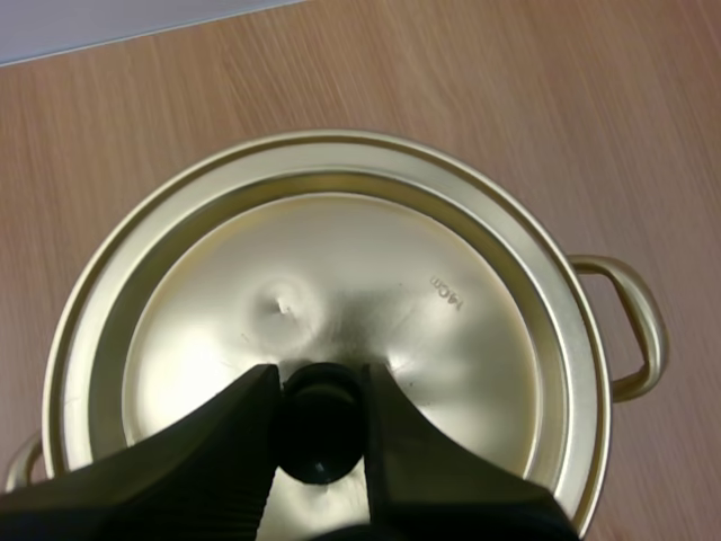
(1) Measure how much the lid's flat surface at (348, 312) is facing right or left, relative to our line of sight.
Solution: Left by 2°.
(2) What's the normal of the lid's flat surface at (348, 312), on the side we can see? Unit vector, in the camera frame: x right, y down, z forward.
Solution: (-0.01, -0.08, -1.00)
